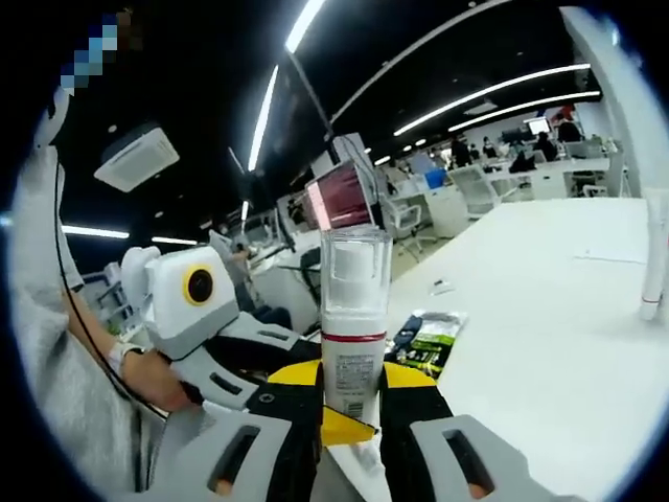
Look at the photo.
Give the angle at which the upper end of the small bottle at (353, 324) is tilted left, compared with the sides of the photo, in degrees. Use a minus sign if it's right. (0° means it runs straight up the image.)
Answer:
-2
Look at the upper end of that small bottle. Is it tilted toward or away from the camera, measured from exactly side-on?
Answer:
toward
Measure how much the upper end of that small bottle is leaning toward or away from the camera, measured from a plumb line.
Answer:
3 degrees away
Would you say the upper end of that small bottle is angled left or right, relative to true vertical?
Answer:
right
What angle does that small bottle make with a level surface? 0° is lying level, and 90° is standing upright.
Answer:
66 degrees
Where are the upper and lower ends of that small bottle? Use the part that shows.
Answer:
(356, 226) and (349, 421)
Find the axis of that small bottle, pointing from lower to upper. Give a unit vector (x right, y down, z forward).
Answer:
[0.02, -1.00, -0.08]
